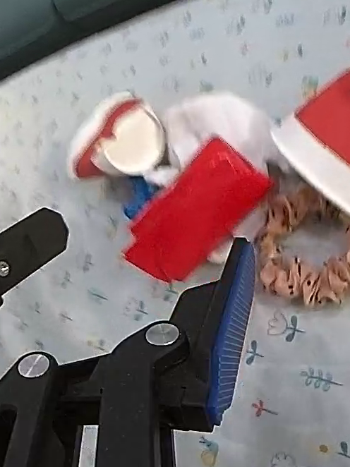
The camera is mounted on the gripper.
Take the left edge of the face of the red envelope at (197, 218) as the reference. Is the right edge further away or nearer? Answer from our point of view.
further away
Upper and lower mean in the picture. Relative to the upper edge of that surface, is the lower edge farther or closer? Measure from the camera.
farther
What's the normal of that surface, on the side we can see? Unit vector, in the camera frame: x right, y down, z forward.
x=0.26, y=0.40, z=-0.88
